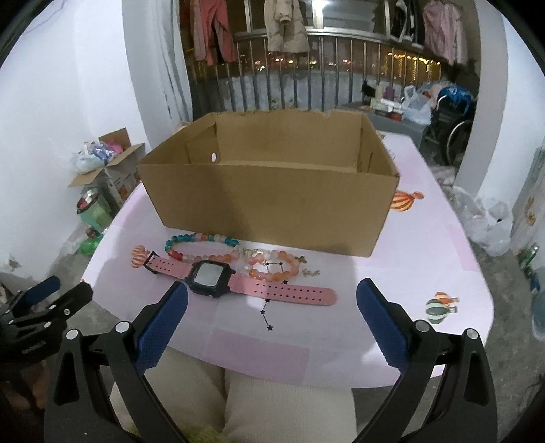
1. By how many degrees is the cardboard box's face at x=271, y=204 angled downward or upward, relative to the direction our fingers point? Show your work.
Normal (right, down, forward): [-0.24, 0.71, -0.66]
Fingers: [-0.01, -0.24, 0.97]
Result: 34 degrees down
